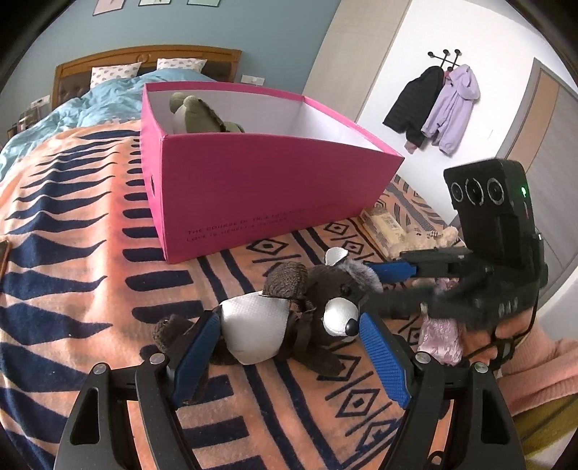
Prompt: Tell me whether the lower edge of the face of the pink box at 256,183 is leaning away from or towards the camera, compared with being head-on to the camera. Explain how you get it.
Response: Normal (right, down, forward): (0.54, 0.69, -0.48)
Result: away

